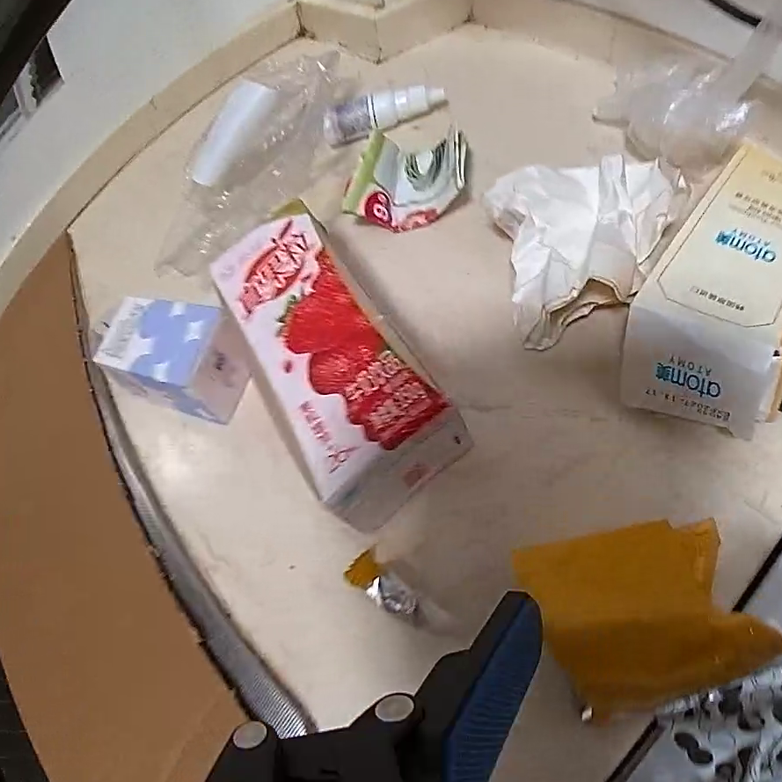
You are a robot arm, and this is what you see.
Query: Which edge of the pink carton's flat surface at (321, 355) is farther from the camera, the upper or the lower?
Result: upper
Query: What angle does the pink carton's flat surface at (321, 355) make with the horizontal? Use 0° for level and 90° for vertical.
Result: 0°
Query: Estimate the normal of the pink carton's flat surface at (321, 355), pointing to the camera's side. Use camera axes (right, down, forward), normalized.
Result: (-0.30, -0.46, -0.84)
